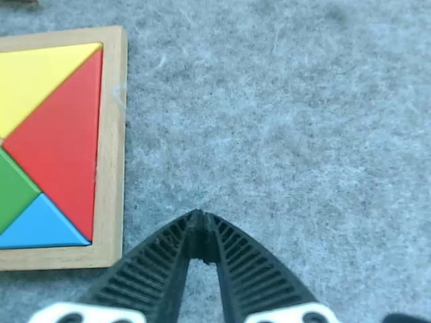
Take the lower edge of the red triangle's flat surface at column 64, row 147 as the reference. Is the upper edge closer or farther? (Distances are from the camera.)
Farther
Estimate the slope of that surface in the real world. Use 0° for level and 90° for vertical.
1 degree
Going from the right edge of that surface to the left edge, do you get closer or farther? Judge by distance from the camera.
Farther
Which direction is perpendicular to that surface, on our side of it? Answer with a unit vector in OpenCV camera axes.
(-0.07, -0.23, -0.97)
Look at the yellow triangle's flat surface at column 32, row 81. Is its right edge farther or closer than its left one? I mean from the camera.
Closer
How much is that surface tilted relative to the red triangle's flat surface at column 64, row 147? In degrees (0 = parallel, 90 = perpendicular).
1 degree
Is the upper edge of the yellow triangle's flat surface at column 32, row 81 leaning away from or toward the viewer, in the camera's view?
Away from the viewer
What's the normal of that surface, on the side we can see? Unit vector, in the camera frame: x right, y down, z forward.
(-0.08, -0.24, -0.97)
